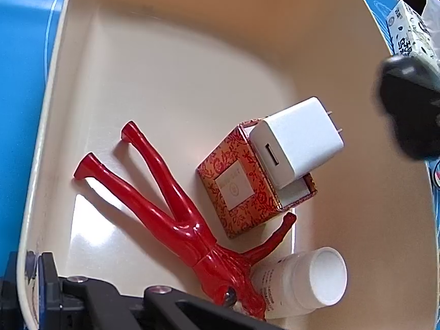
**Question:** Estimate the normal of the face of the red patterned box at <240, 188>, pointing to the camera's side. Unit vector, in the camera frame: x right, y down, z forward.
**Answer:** [-0.74, 0.28, -0.61]

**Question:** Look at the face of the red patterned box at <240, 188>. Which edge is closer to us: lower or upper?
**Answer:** the upper edge

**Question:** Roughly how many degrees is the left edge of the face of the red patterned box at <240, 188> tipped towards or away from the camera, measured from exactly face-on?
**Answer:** away from the camera by 48 degrees

